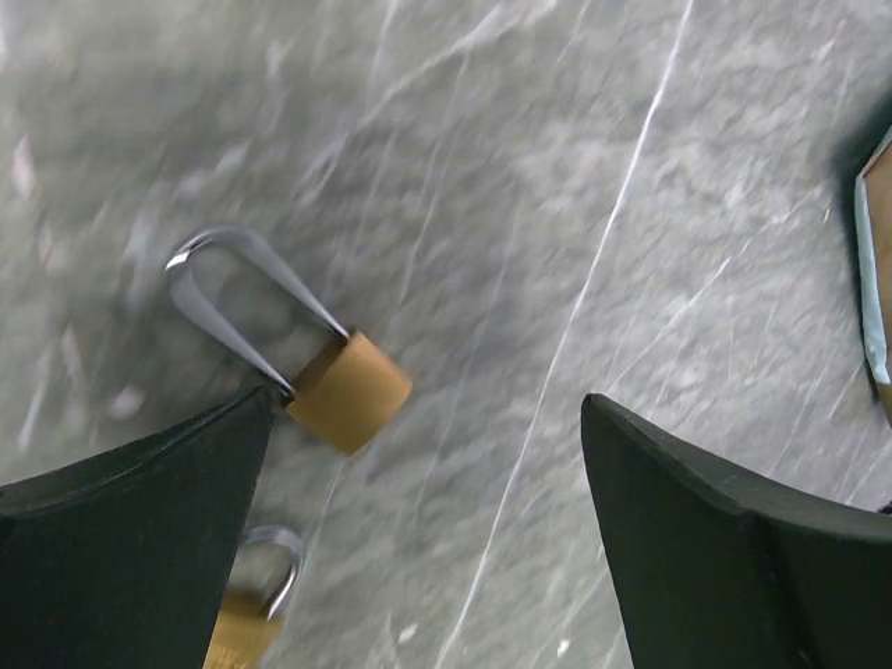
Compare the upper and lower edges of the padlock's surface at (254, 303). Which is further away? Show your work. Normal (right, down, forward): [0.52, 0.29, -0.80]
Result: Lower.
